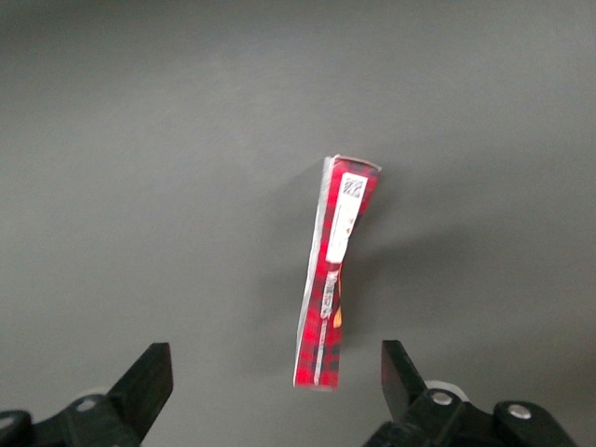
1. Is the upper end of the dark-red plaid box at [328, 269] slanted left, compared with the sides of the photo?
no
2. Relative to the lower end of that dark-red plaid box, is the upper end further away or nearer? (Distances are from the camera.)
nearer
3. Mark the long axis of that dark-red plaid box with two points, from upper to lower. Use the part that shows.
[346, 156] and [308, 388]
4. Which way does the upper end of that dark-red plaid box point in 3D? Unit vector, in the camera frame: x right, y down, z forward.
(0.14, -0.98, -0.16)
